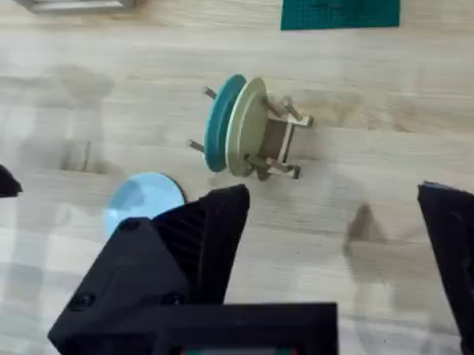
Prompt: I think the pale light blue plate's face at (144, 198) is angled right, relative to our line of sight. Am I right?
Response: No.

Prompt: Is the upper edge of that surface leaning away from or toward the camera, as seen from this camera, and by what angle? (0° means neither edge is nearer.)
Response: 5° away.

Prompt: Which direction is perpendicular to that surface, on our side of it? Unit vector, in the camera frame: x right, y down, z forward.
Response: (-0.42, -0.12, -0.90)

